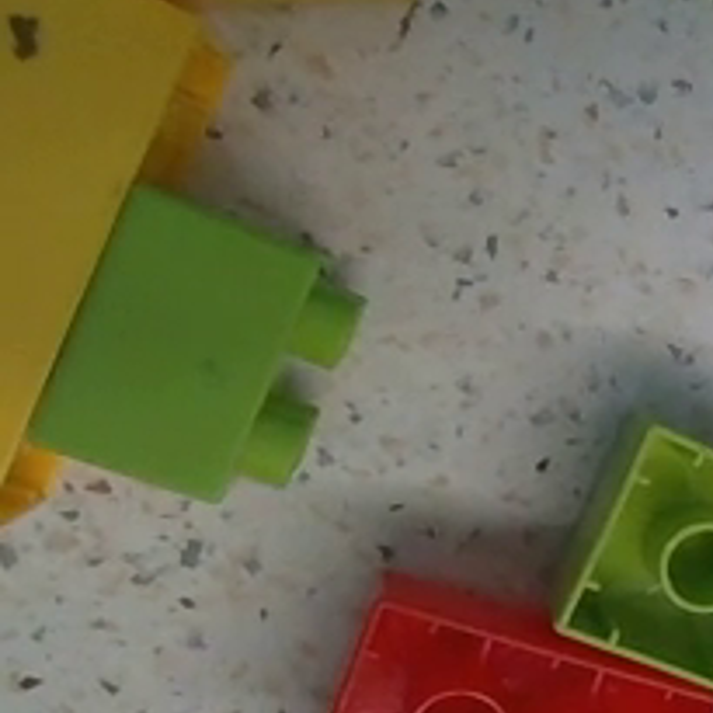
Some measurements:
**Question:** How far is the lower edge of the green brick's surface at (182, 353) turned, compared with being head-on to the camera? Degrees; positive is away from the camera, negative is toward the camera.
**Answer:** 4

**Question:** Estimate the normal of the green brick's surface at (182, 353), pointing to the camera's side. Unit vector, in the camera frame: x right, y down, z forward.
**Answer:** [-0.05, 0.07, -1.00]

